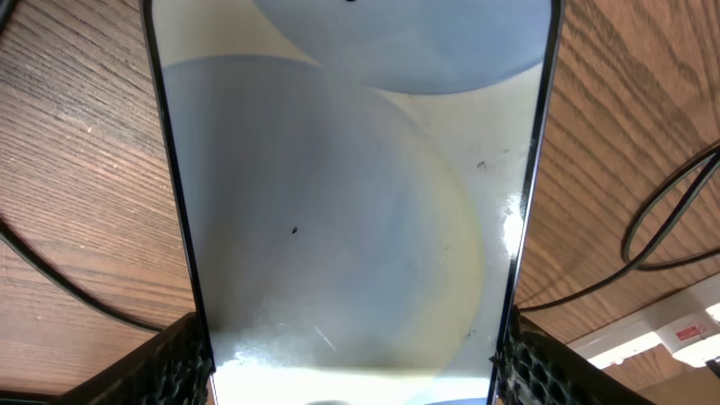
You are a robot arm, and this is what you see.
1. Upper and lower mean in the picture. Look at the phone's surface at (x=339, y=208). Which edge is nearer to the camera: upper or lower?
The upper edge.
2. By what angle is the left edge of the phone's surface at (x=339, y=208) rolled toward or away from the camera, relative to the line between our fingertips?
Toward the camera by 2 deg.
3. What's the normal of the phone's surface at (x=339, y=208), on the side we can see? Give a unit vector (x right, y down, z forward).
(0.03, 0.30, -0.95)
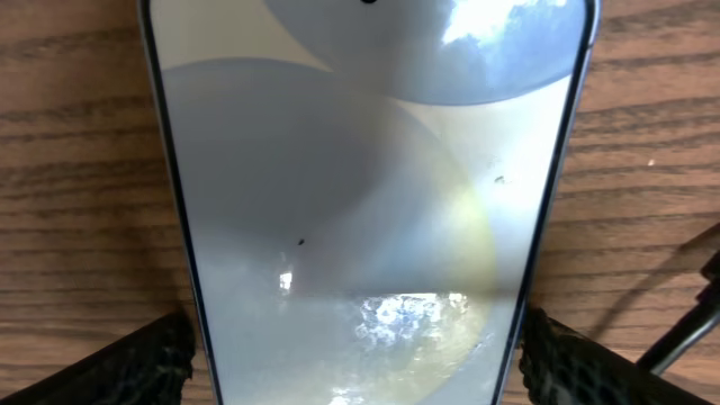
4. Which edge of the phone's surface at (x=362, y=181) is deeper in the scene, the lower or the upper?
The lower edge.
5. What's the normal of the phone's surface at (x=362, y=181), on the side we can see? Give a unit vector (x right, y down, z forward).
(0.01, 0.40, -0.92)
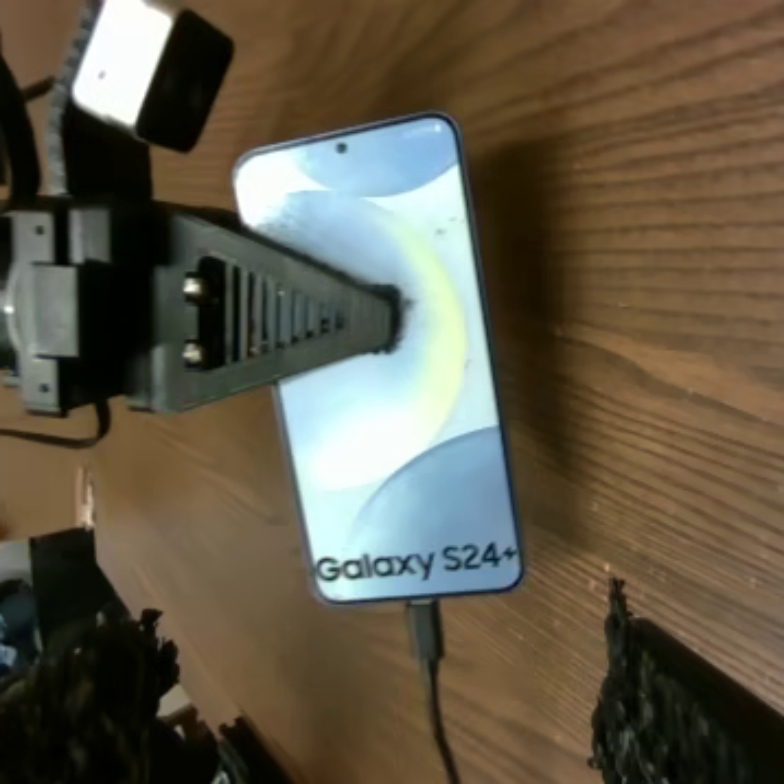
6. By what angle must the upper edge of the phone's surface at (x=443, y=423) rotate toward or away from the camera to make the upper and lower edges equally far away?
Turn it away from the camera by 11 deg.
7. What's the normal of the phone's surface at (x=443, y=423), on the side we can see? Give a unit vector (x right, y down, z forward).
(-0.22, 0.15, -0.96)
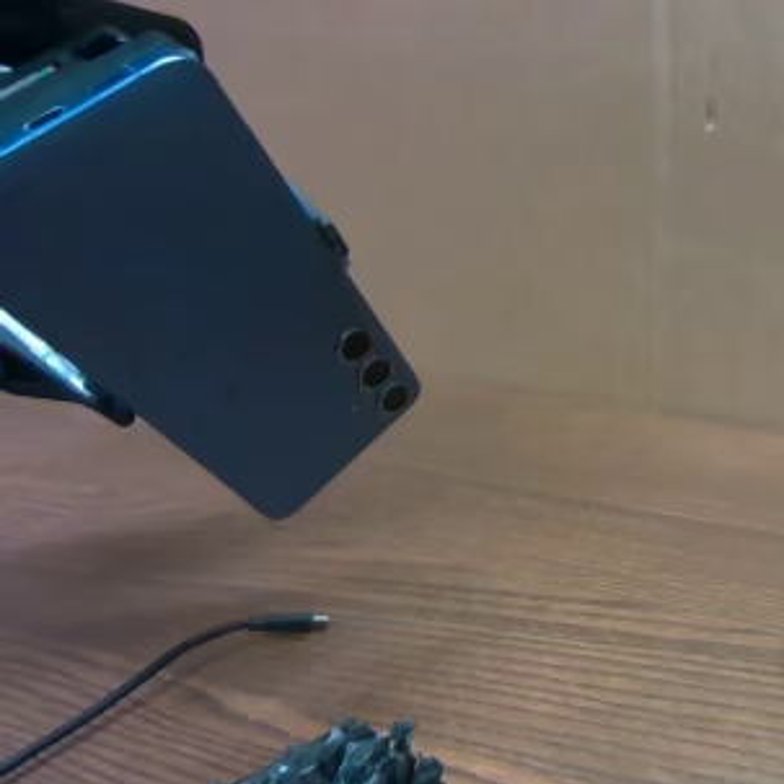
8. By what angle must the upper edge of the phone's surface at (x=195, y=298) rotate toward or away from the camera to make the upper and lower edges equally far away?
Turn it away from the camera by 26 deg.
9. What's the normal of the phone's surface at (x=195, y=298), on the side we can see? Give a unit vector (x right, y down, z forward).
(0.59, 0.44, -0.68)
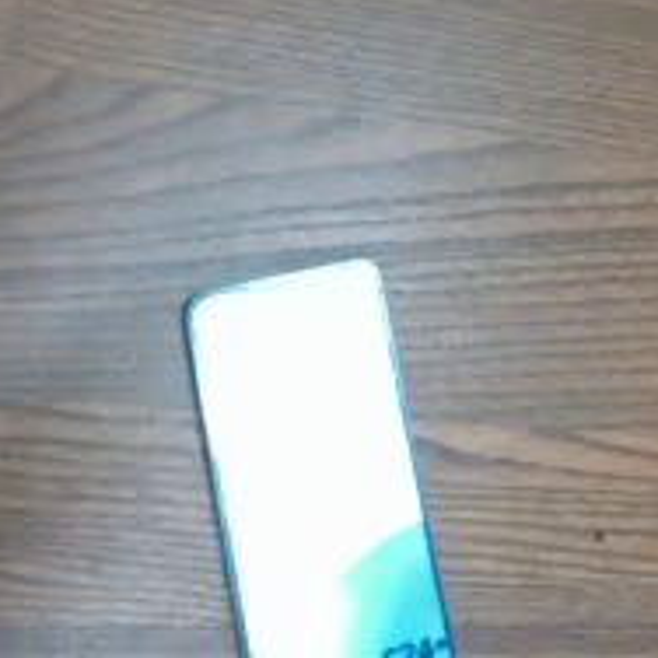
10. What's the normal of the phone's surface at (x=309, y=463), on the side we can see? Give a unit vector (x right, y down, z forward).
(0.23, -0.03, -0.97)
